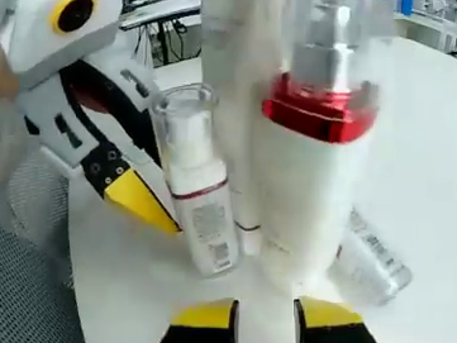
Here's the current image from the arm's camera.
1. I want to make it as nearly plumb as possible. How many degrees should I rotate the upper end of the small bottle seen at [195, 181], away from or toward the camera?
Turn it 5° toward the camera
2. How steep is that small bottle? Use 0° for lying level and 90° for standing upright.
85°
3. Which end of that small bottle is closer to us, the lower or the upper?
The upper end
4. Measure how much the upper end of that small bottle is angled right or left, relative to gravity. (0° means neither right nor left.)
0°
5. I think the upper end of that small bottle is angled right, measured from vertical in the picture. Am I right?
No
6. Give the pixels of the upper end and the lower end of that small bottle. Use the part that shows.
[176, 87] and [221, 273]
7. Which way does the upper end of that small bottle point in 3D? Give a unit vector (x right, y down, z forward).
[-0.12, -0.81, -0.58]
